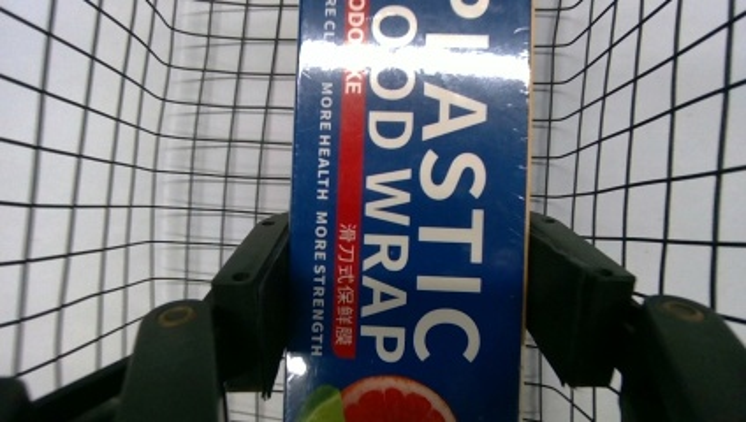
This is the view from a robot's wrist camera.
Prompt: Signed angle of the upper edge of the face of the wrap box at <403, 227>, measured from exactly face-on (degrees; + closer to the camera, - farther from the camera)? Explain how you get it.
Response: Normal (right, down, forward): (-0.07, -0.01, -1.00)
Result: 2

